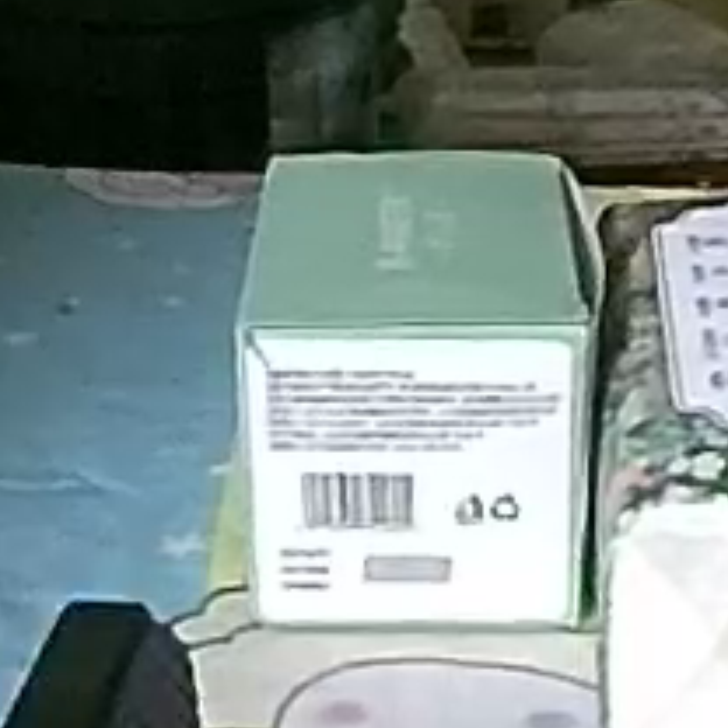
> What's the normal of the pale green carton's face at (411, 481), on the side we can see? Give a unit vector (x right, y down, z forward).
x=-0.06, y=0.37, z=-0.93
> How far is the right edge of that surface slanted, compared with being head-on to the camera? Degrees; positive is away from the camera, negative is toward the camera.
-3
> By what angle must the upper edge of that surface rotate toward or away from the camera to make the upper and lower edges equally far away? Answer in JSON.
{"turn": "away", "degrees": 25}
